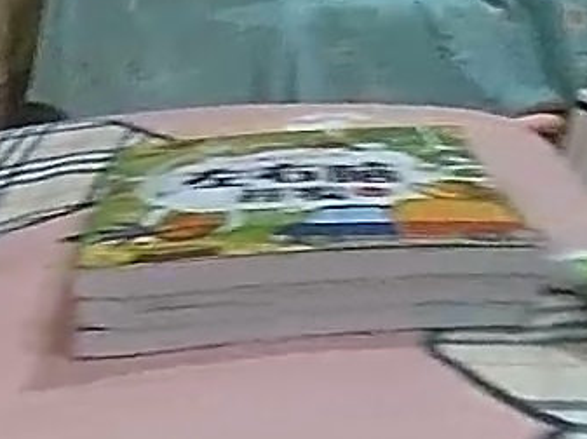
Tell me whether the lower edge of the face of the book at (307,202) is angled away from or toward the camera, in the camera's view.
toward
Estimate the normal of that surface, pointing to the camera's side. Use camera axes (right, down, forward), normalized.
x=0.03, y=-0.95, z=-0.32
